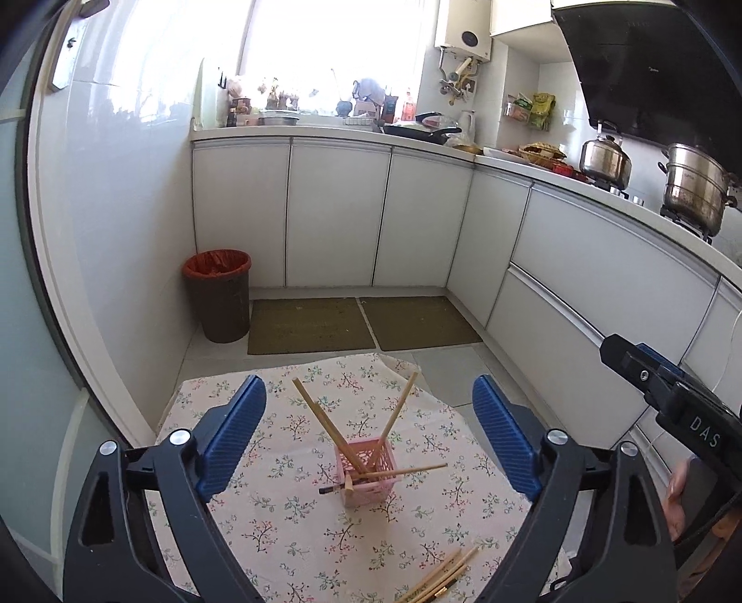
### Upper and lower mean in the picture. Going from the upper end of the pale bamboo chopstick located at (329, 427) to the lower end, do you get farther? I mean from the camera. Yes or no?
Yes

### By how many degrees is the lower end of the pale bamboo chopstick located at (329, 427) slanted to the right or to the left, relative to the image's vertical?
37° to the right

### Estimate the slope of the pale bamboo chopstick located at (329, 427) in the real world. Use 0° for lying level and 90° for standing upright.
48°

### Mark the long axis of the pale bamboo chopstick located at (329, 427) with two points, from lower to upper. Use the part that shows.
(365, 473) and (294, 378)

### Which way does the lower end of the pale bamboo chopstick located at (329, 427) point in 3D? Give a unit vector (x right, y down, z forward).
(0.49, 0.86, 0.13)

